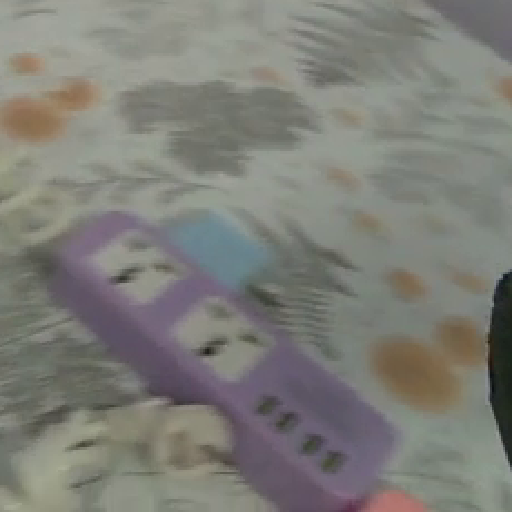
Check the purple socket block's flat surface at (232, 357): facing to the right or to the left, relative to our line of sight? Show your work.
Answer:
Normal (right, down, forward): (0.29, -0.65, -0.70)
Result: right
